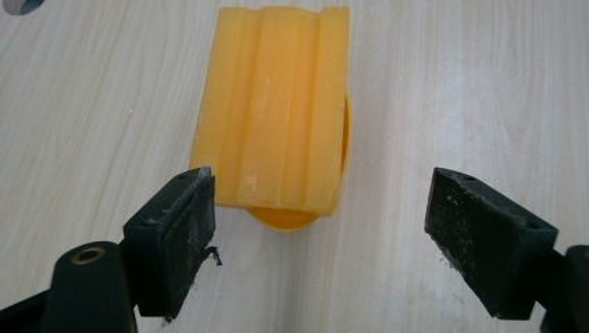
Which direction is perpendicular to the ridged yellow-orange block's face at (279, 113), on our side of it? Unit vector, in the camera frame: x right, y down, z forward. (-0.10, -0.26, -0.96)
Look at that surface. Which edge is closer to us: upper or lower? the lower edge
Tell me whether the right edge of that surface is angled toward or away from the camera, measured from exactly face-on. toward the camera
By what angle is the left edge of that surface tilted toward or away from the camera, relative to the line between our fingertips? 6° away from the camera
